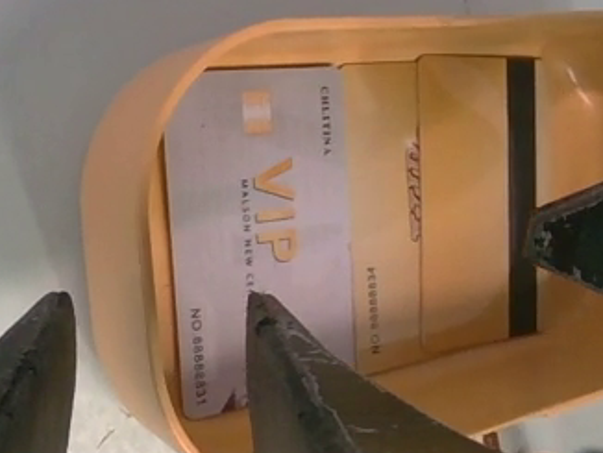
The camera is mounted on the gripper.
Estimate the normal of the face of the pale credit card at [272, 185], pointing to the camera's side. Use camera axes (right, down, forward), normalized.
(0.59, 0.03, -0.81)

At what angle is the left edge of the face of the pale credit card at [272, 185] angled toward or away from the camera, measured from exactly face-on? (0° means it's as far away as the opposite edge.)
34 degrees toward

